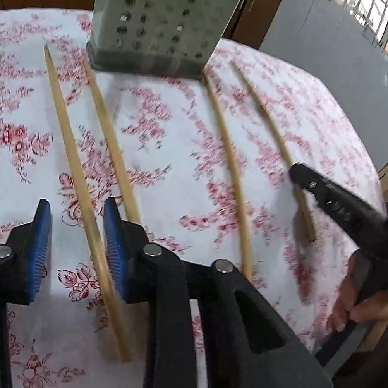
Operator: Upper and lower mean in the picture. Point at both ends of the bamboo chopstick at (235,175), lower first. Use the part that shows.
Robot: (247,281) and (202,71)
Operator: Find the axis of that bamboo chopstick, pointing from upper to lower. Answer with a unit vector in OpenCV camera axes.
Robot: [0.11, 0.89, -0.44]
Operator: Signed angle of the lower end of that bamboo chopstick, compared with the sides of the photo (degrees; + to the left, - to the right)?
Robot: -12
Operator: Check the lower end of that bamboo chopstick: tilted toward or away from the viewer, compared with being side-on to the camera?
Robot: toward
